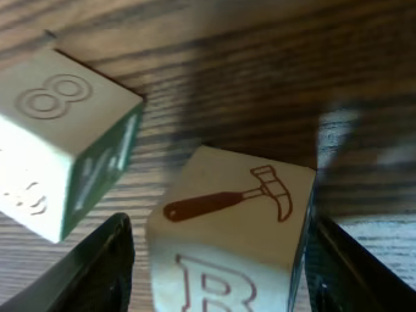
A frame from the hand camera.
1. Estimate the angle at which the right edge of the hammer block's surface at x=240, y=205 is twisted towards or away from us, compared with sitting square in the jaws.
2 degrees away
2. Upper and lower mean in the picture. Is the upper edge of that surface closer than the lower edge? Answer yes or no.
no
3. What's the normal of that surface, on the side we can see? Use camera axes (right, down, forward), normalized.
[0.02, -0.79, -0.61]
